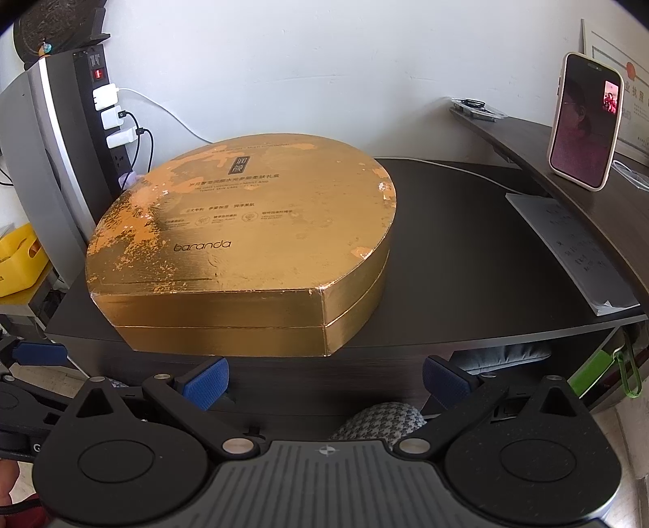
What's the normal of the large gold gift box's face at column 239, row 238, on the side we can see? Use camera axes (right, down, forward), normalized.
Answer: (-0.04, -0.70, -0.71)
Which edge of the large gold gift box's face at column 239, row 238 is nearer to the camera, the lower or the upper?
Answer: The lower edge
